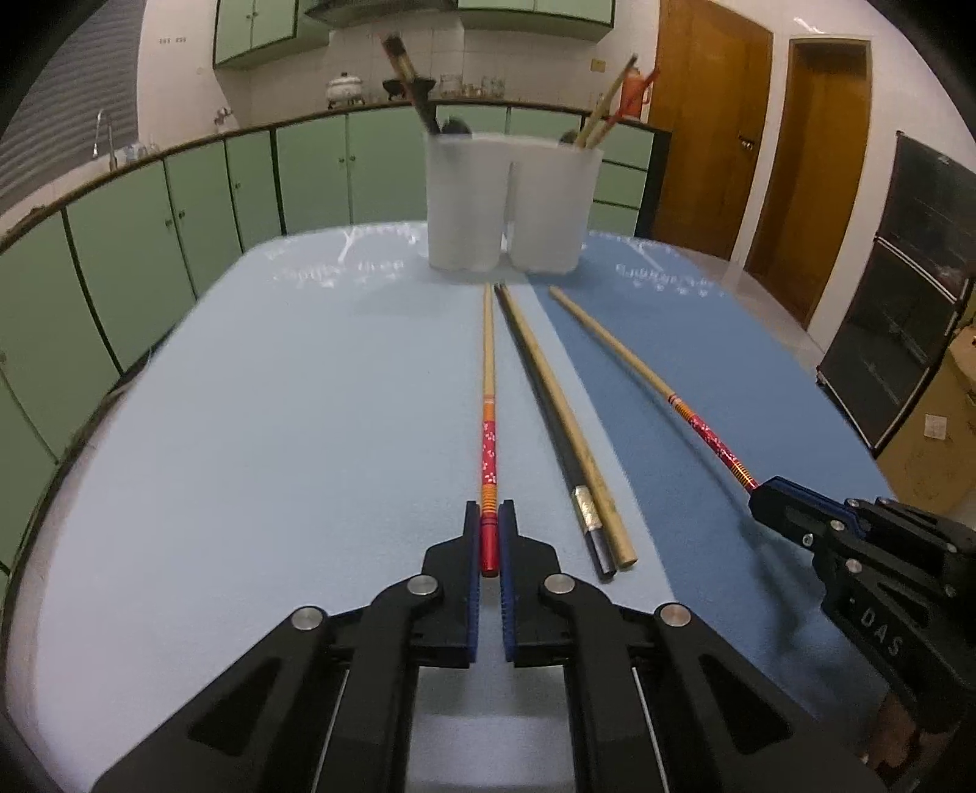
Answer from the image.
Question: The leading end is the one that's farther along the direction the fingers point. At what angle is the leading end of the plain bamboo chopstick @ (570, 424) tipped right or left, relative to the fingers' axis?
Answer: 12° left

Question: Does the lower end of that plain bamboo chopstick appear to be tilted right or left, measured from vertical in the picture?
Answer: Right

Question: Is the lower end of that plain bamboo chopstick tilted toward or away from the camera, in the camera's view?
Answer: Toward

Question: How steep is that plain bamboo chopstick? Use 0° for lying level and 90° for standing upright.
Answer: 1°

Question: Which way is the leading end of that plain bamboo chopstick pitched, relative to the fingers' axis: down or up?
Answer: Up

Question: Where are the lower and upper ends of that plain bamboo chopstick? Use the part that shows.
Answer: (629, 566) and (502, 285)

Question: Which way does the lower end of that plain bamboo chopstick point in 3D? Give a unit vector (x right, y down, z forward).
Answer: x=0.18, y=0.66, z=-0.73

